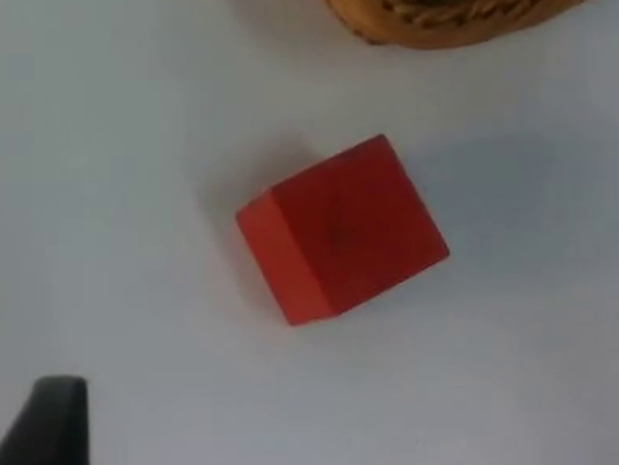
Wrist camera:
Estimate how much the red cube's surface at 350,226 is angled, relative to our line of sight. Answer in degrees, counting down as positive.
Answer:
-13
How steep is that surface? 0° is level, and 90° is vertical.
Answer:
0 degrees
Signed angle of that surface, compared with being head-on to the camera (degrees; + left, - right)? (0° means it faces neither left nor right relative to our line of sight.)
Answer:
-21
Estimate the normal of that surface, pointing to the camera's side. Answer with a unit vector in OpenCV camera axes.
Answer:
[0.32, -0.20, -0.93]
